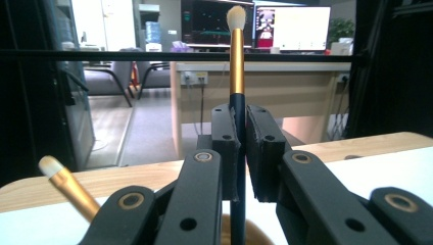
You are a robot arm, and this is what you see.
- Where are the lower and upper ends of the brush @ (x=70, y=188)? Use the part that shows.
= (x=96, y=217) and (x=42, y=157)
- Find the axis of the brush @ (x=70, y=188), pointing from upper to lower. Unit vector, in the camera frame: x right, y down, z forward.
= [0.69, 0.72, -0.05]
